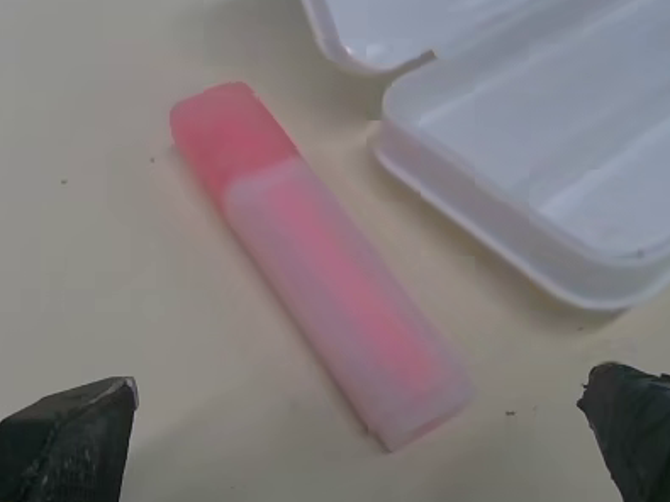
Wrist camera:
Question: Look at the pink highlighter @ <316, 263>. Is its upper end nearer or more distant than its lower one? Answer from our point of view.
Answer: more distant

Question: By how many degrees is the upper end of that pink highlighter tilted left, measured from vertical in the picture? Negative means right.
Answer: 35

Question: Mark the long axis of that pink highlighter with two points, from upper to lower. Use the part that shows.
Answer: <194, 91> and <433, 428>

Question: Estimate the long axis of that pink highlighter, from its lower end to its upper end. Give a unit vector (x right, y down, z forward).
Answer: (-0.53, -0.72, 0.45)

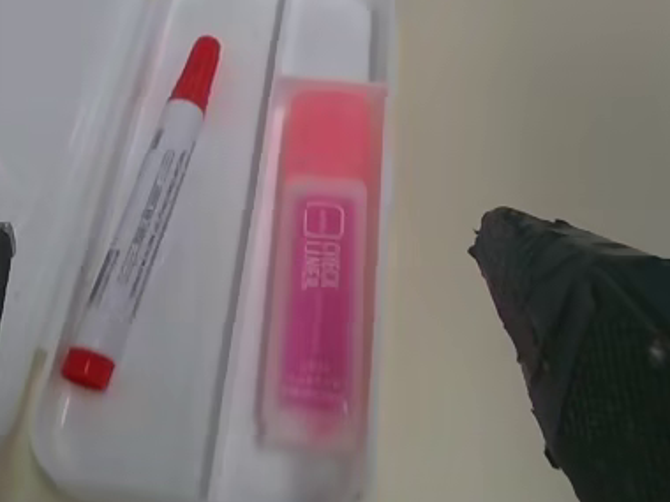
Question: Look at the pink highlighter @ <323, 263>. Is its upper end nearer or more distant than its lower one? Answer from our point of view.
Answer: more distant

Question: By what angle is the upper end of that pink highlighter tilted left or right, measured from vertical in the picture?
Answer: right by 4°

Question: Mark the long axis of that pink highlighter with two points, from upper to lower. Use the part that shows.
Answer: <335, 84> and <310, 449>

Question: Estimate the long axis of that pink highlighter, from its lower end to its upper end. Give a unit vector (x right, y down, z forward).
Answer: (0.06, -0.90, 0.42)

